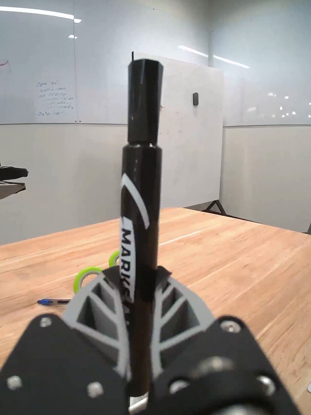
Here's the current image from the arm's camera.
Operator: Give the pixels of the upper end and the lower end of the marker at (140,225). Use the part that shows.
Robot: (142,59) and (138,396)
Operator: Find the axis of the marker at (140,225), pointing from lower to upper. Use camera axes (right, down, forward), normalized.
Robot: x=0.02, y=-0.98, z=-0.18
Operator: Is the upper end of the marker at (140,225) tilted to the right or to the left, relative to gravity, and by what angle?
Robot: right by 2 degrees
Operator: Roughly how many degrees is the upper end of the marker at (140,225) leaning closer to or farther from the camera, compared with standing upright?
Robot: farther by 4 degrees
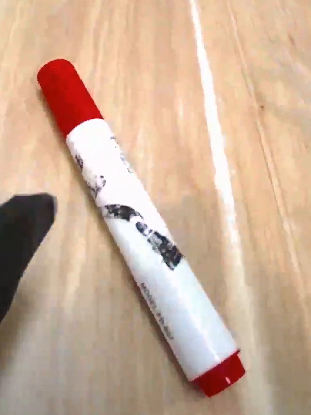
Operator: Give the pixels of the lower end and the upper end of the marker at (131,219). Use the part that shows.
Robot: (227,387) and (50,61)
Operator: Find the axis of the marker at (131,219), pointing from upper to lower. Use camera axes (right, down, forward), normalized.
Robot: x=0.48, y=0.82, z=-0.31
